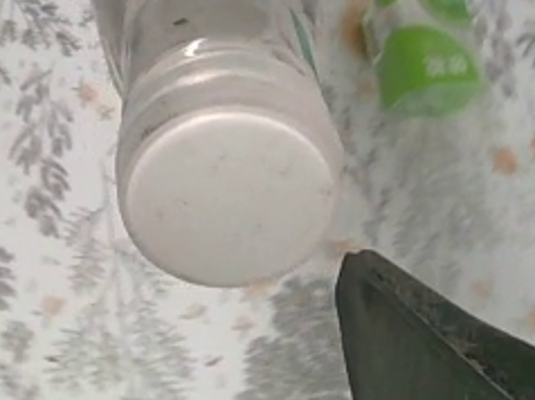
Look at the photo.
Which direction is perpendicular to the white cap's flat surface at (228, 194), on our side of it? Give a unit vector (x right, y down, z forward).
[0.11, 0.53, -0.84]
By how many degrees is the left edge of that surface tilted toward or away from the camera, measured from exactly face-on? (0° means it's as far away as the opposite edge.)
toward by 5°
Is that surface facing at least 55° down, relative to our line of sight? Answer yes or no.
no
